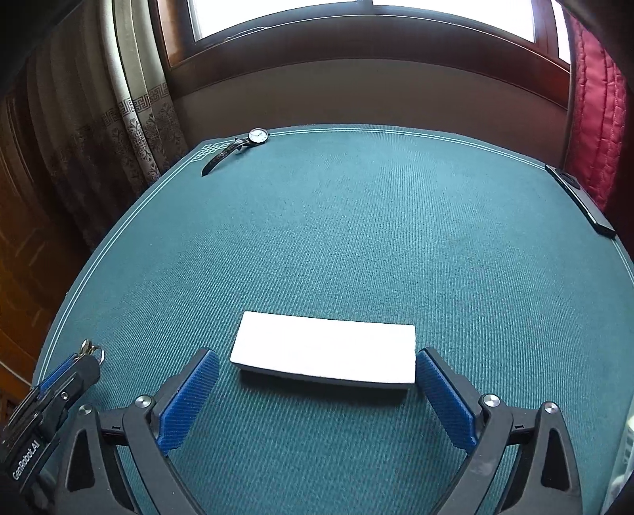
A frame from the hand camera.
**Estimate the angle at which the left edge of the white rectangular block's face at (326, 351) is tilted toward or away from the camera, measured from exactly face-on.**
Away from the camera by 6°.

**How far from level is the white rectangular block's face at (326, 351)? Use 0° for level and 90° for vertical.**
2°.

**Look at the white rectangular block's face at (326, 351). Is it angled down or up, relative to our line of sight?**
Up.

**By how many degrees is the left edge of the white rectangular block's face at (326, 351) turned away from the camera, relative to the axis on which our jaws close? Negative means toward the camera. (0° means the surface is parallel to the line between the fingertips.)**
8

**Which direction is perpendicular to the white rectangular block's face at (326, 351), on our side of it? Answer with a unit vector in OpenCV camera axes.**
(-0.13, -0.64, -0.75)

